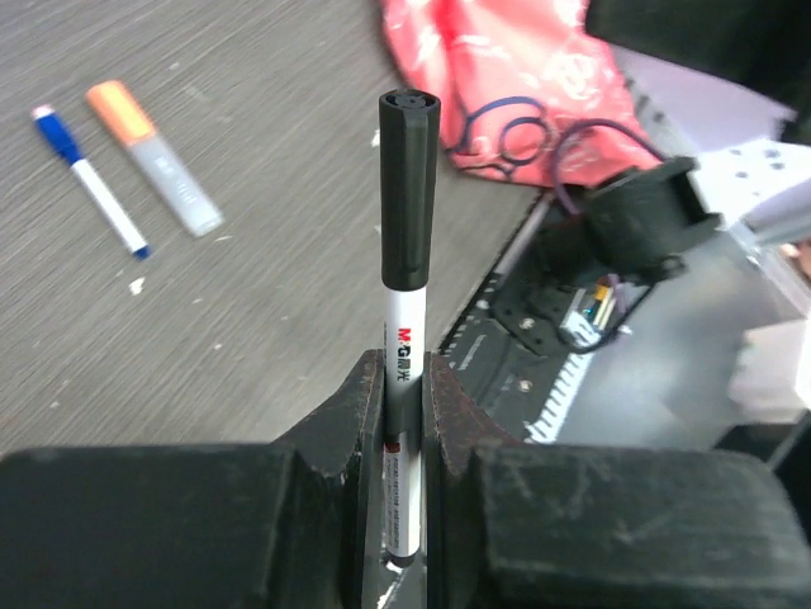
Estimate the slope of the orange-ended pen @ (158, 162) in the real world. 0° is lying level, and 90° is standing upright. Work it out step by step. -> Ends: upper (98, 84); lower (210, 231)
Axis, lower to upper (right, down, forward): [-0.58, -0.80, -0.12]
Up: [0.44, -0.25, -0.86]
Result: 2°.
